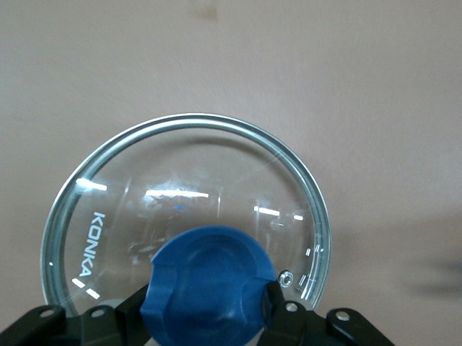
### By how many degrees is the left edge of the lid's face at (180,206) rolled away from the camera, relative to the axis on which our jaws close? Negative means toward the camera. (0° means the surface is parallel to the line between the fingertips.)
-4

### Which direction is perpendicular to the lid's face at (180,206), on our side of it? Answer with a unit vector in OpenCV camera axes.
x=0.06, y=-0.02, z=-1.00

